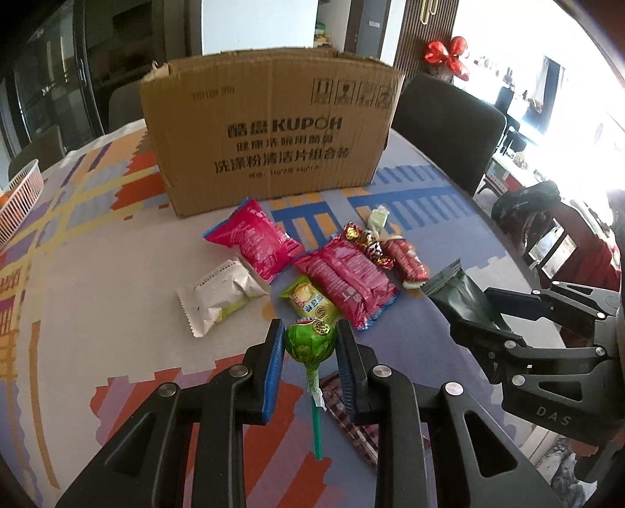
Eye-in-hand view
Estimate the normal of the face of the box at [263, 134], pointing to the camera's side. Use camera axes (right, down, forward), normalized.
[0.32, 0.79, -0.53]
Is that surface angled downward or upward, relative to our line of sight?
Down
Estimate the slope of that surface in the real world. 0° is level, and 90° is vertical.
89 degrees
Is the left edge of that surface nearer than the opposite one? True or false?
True
